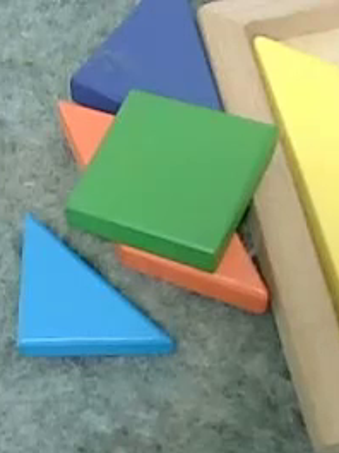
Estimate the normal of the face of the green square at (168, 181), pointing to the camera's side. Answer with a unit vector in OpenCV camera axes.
x=0.04, y=-0.55, z=-0.84
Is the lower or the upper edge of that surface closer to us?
The lower edge
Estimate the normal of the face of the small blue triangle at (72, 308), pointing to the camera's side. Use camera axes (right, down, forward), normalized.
x=0.07, y=-0.63, z=-0.77
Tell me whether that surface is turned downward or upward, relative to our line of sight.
Upward
